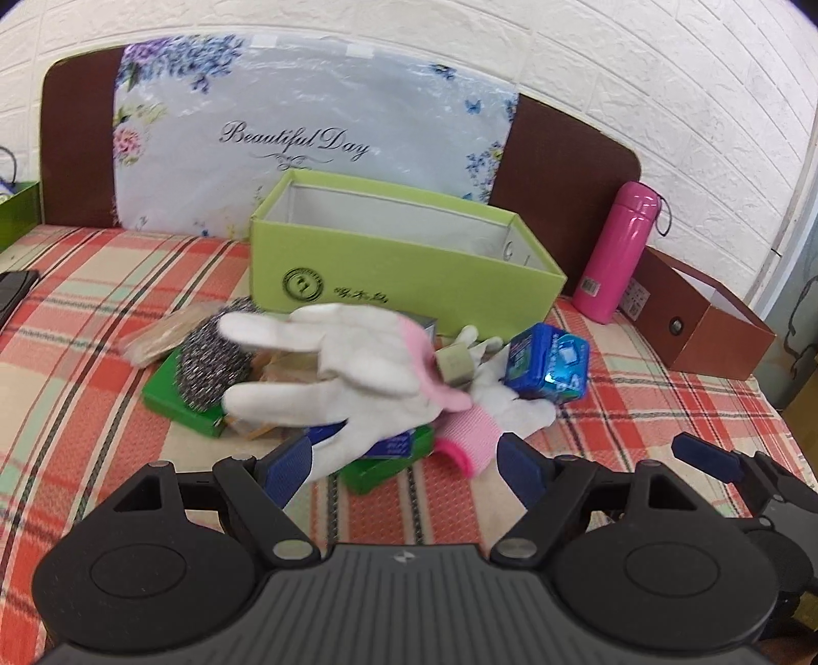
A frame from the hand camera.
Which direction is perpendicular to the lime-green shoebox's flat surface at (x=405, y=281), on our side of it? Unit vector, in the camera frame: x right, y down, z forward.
x=0.07, y=0.64, z=-0.76
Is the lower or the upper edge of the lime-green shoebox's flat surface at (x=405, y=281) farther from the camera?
The lower edge.
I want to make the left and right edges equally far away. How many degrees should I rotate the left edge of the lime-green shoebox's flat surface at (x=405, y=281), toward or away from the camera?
Turn it 4 degrees away from the camera.
